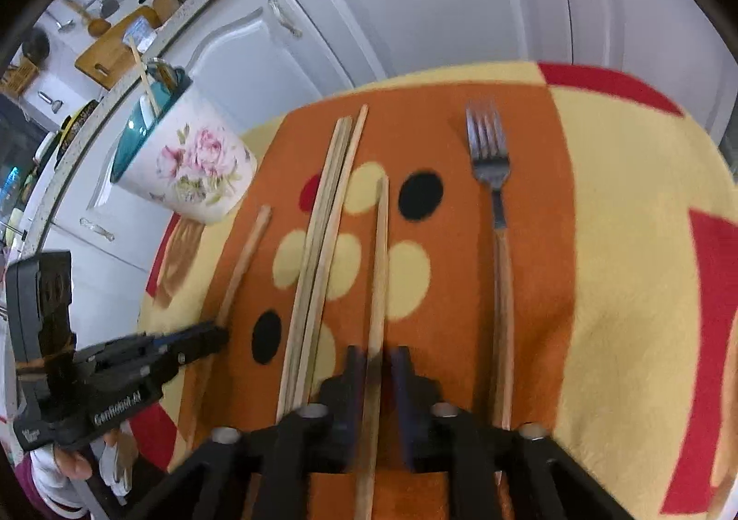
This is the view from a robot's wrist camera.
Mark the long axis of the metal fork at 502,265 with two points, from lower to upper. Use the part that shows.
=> 497,428 and 478,104
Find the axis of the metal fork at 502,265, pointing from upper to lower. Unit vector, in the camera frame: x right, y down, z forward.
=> [-0.13, 0.91, -0.40]
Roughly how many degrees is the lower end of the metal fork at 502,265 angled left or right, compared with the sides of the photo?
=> 3° right.
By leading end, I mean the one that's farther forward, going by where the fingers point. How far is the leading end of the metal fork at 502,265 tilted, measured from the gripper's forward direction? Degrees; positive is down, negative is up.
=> -56
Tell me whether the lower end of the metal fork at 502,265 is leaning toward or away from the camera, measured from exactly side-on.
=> Toward the camera.
